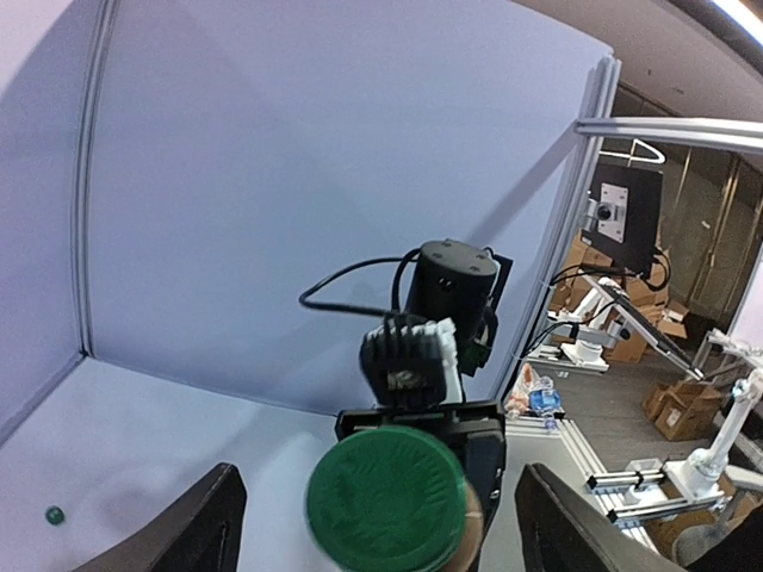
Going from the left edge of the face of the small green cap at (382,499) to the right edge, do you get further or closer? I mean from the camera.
Closer.
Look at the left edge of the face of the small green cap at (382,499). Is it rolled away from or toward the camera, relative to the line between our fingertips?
Away.
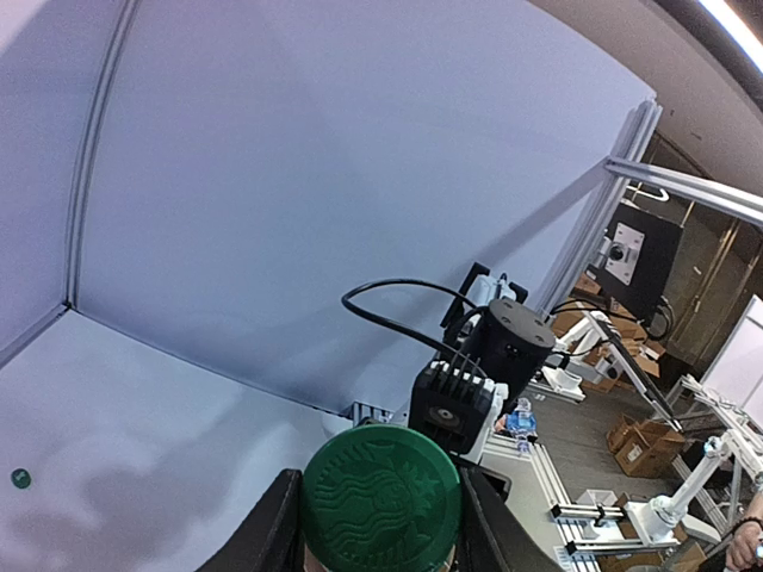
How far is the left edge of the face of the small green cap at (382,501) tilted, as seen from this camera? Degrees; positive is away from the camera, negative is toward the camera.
1
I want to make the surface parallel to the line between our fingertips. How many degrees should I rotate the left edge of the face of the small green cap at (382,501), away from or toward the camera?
Turn it 2 degrees toward the camera.
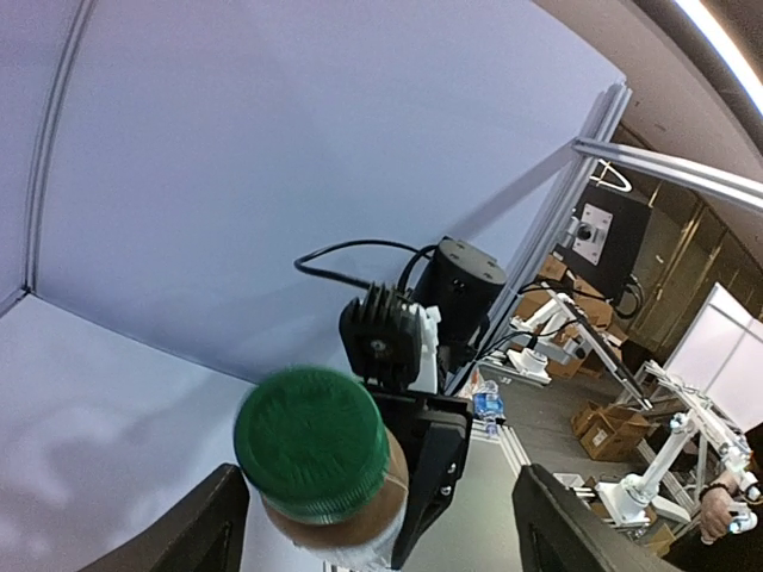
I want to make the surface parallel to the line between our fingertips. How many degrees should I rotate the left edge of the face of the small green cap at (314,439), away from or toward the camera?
Turn it 1 degree toward the camera.
